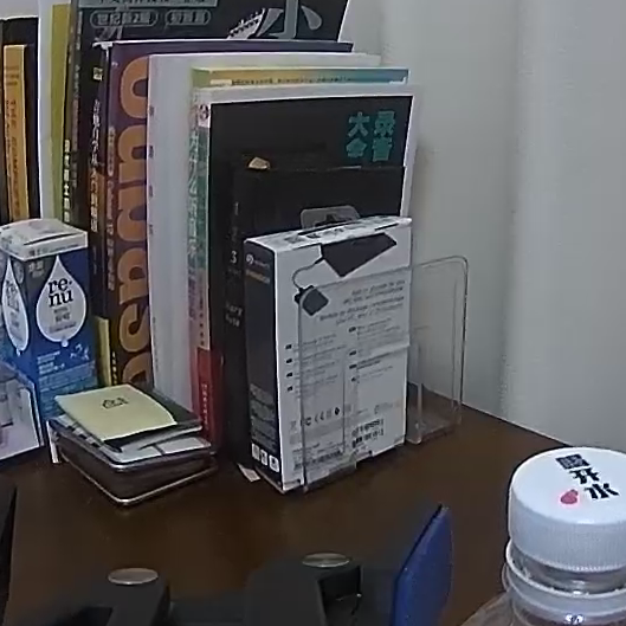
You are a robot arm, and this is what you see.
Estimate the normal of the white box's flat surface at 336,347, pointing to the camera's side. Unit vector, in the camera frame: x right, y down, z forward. (0.60, 0.24, -0.76)
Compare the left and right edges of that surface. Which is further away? Right
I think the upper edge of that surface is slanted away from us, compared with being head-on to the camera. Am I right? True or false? False
